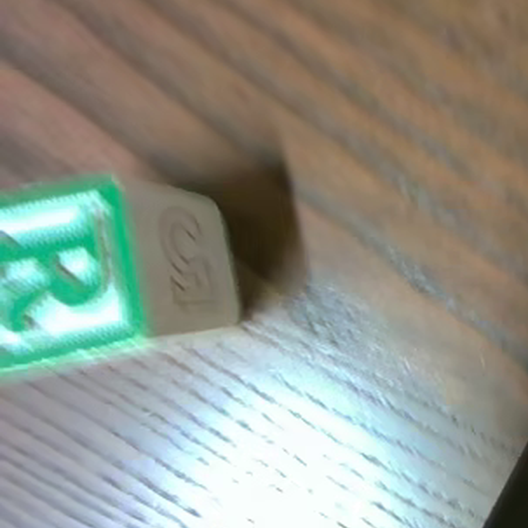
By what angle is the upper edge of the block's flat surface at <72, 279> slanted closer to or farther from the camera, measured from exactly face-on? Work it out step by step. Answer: Normal (right, down, forward): (-0.43, -0.05, -0.90)
Result: farther from the camera by 2°
